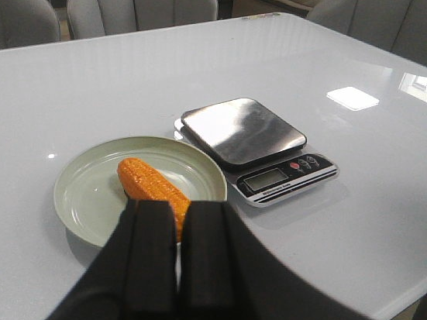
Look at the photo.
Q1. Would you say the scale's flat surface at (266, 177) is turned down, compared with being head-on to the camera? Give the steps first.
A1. Normal (right, down, forward): x=0.15, y=-0.72, z=-0.68
Result: no

